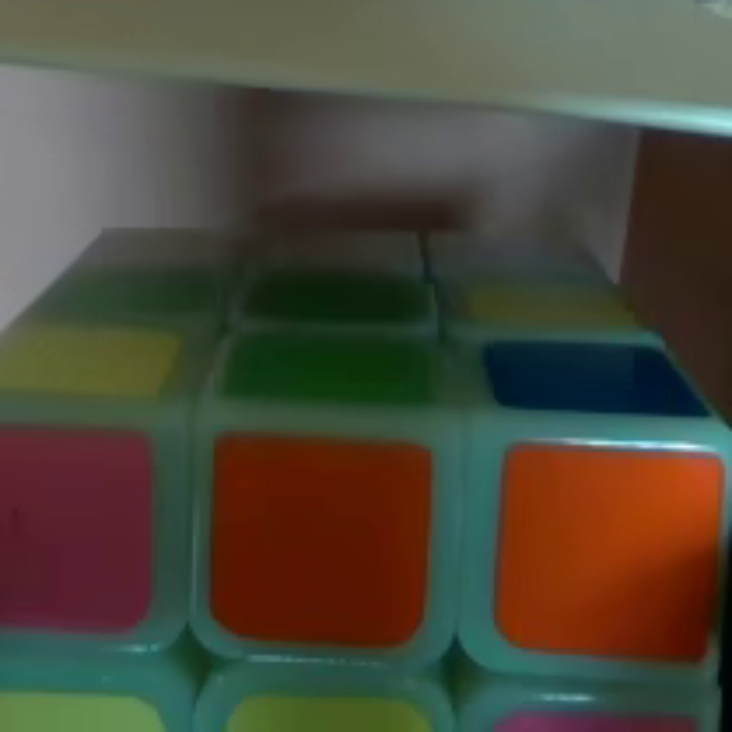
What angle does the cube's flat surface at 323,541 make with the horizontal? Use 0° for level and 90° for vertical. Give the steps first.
Normal (right, down, forward): [0.02, 0.31, -0.95]
Up: [-0.01, 0.40, -0.91]
Result: 6°
